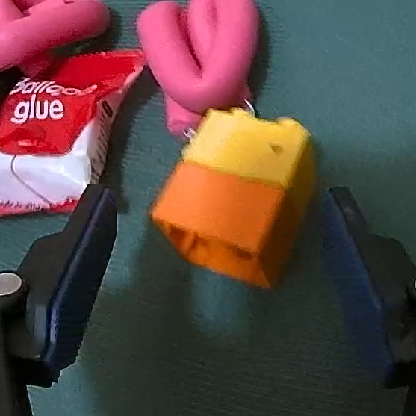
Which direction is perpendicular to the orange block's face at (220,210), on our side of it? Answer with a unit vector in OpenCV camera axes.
(-0.21, -0.38, -0.90)
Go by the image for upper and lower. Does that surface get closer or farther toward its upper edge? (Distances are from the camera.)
Farther
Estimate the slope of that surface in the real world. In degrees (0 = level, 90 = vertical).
3°
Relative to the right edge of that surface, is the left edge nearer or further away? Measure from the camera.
Further away
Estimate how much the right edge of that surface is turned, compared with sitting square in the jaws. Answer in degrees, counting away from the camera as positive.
-12
